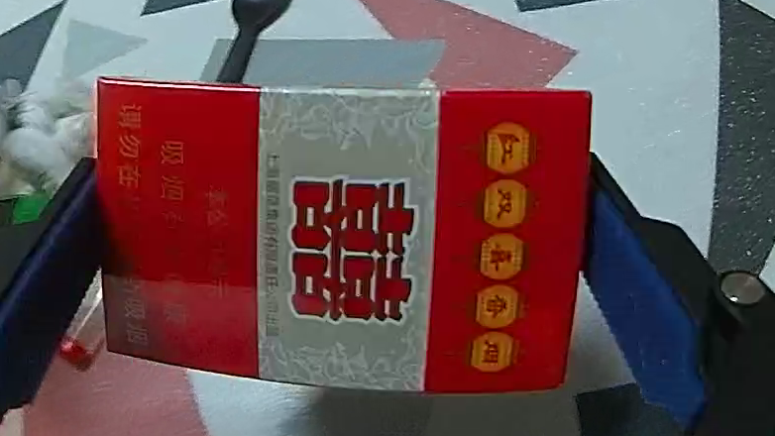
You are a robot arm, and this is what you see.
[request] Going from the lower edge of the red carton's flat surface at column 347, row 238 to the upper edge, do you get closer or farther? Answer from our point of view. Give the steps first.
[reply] Normal (right, down, forward): x=-0.06, y=0.19, z=-0.98
Result: Closer.
